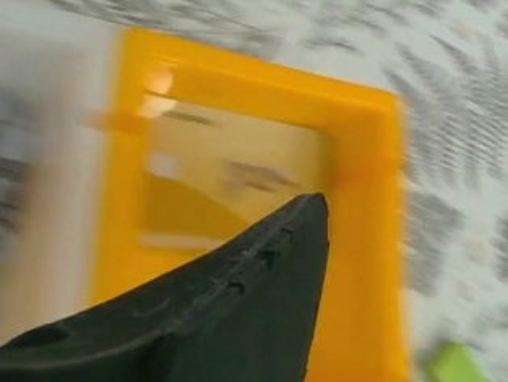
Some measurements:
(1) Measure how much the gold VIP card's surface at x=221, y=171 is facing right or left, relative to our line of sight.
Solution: Right by 23°
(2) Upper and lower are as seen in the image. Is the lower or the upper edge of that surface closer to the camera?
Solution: The lower edge
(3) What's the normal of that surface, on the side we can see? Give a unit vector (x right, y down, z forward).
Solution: (0.42, -0.14, -0.90)
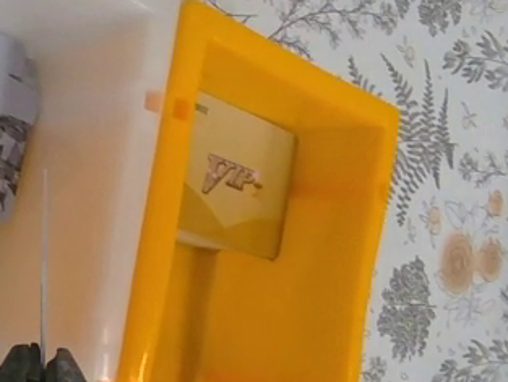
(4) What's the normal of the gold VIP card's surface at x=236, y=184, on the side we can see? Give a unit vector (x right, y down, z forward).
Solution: (0.75, 0.01, -0.67)
